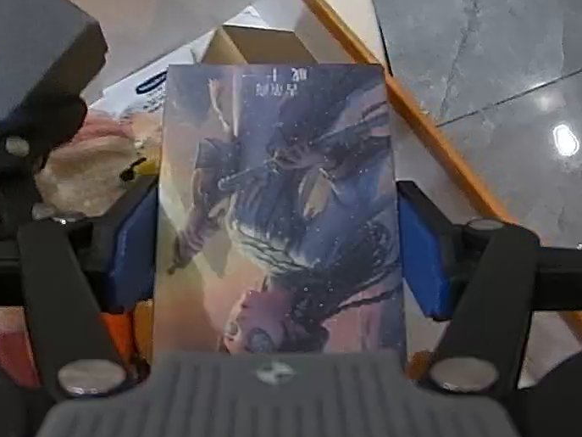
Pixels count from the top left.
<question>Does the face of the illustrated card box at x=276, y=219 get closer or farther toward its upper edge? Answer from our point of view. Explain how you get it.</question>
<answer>Normal (right, down, forward): [0.01, -0.24, -0.97]
Result: Farther.</answer>
